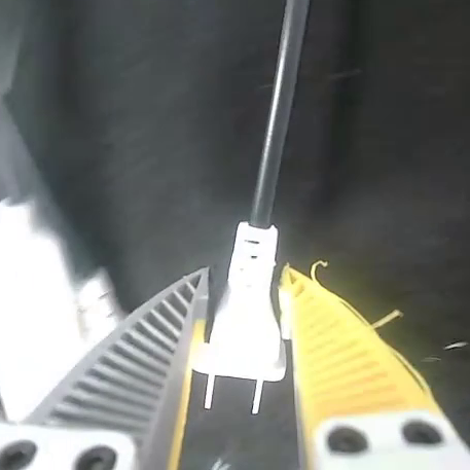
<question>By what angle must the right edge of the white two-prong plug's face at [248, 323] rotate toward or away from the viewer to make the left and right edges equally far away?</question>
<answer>turn it 3° toward the viewer</answer>
